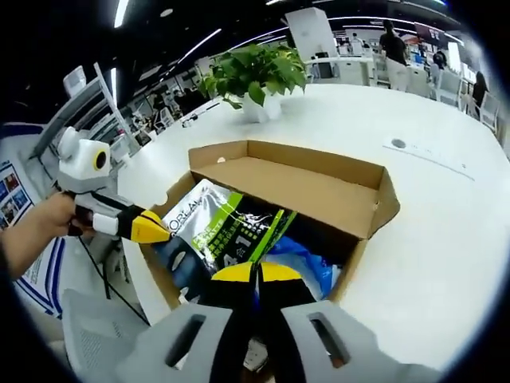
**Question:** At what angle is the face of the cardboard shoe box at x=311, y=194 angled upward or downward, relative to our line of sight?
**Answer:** up by 67°

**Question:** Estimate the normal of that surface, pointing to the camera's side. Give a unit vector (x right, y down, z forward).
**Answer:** [0.01, -0.92, -0.40]

